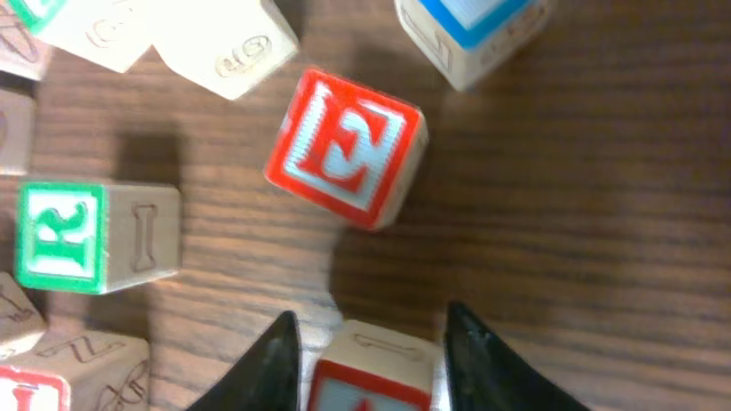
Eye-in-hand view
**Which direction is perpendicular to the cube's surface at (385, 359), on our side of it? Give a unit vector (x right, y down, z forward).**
[0.20, -0.98, -0.03]

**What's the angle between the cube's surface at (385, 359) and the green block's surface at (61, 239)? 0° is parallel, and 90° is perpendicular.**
90 degrees

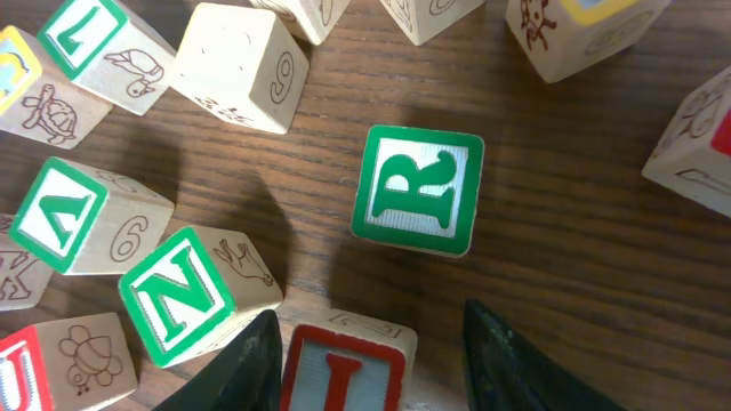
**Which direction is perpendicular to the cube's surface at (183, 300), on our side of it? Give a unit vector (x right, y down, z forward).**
[-0.21, -0.17, -0.96]

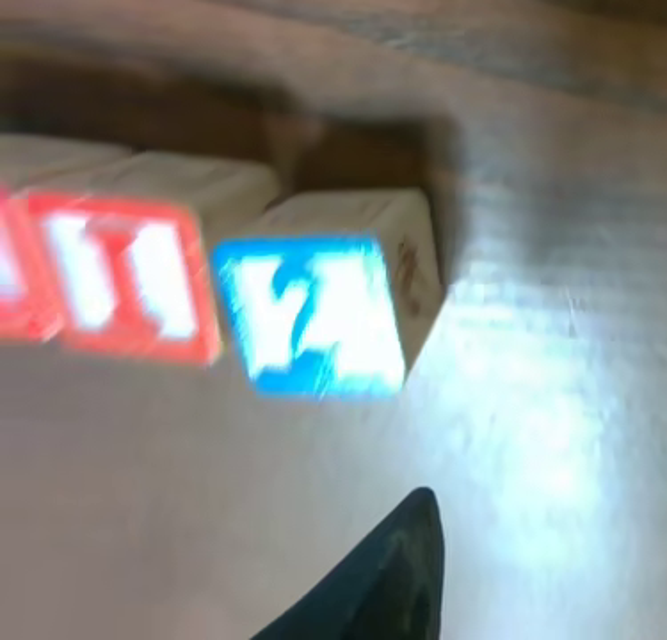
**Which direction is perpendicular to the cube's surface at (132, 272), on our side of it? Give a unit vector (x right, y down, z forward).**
[-0.38, 0.45, -0.81]

